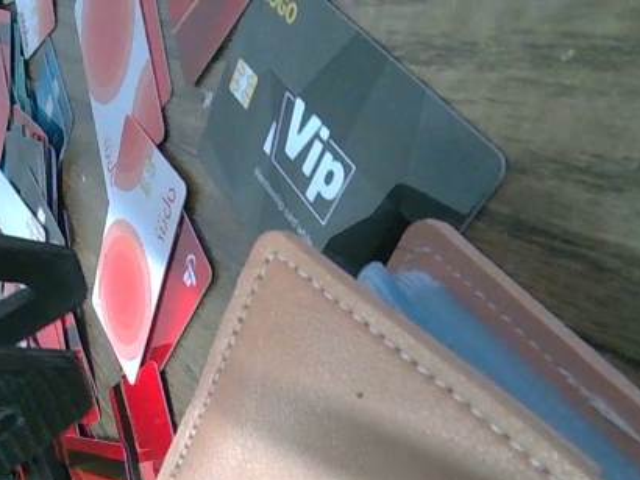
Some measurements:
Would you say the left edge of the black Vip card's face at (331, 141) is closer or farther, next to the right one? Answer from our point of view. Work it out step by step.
Normal (right, down, forward): x=-0.77, y=0.01, z=-0.64
Result: farther
